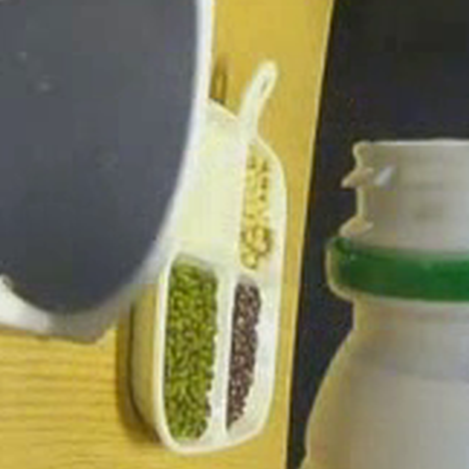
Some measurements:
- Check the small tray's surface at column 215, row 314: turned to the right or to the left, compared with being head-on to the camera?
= Right
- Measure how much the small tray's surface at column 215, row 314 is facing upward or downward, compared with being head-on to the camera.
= Down by 3°
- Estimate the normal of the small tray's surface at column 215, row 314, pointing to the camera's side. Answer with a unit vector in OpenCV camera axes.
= x=0.92, y=0.00, z=-0.39
